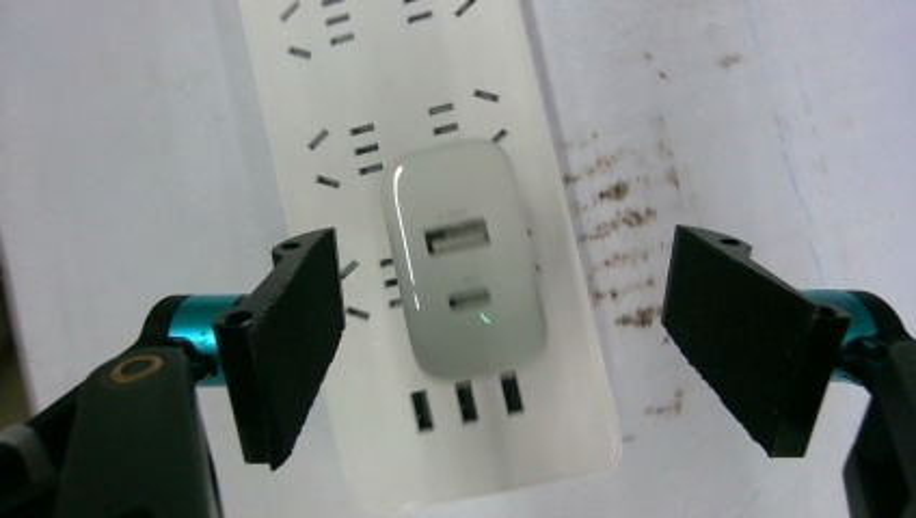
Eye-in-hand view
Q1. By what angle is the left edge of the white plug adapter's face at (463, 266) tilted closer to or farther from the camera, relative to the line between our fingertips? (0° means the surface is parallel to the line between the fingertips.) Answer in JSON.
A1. {"direction": "farther", "degrees": 6}

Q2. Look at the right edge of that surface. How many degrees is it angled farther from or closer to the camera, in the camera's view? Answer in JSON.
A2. {"direction": "closer", "degrees": 5}

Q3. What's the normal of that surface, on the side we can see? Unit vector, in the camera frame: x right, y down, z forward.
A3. [-0.09, 0.00, -1.00]

